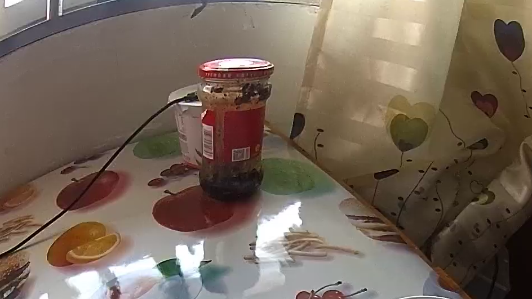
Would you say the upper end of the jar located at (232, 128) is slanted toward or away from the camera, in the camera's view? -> Toward the camera
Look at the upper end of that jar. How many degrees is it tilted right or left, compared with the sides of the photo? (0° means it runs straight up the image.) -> 6° right
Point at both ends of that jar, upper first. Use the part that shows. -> (242, 58) and (227, 200)
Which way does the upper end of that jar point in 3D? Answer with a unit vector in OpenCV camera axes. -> (0.11, -0.92, -0.37)
